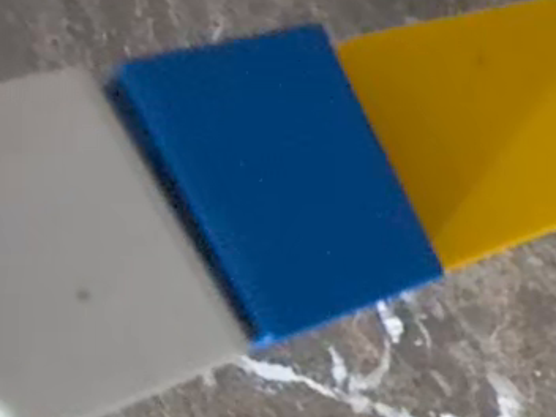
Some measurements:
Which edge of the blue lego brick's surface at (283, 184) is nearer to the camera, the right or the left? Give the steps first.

Normal (right, down, forward): x=0.36, y=-0.15, z=-0.92
Result: Left

